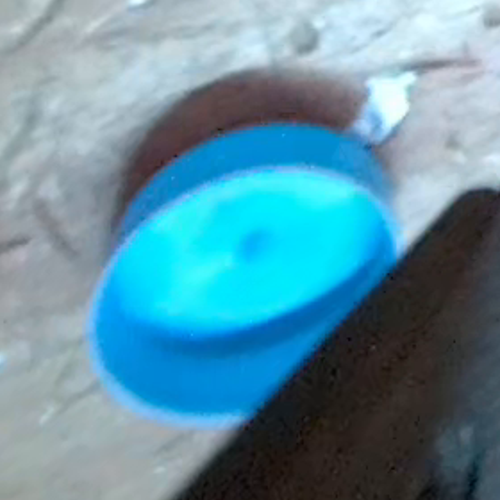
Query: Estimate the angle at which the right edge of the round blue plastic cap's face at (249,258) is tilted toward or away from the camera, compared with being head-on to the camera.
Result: 2 degrees away from the camera.
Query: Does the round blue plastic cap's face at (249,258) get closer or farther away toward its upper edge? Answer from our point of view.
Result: Closer.
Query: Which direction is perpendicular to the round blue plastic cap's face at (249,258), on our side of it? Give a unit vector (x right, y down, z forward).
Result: x=0.02, y=0.70, z=-0.71
